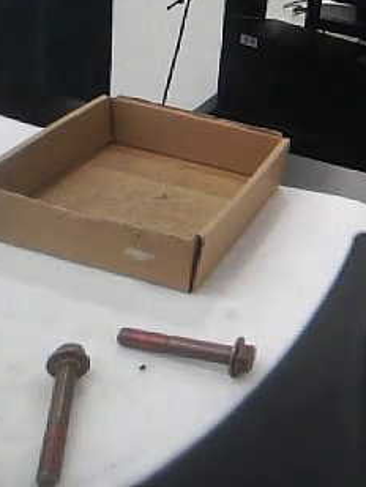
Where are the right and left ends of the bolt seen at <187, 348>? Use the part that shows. <254, 359> and <117, 336>
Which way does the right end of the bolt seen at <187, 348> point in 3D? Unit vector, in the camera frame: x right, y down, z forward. x=0.92, y=0.17, z=-0.35
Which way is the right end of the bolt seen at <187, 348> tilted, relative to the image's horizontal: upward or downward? Down
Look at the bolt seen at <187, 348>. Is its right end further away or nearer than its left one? Nearer
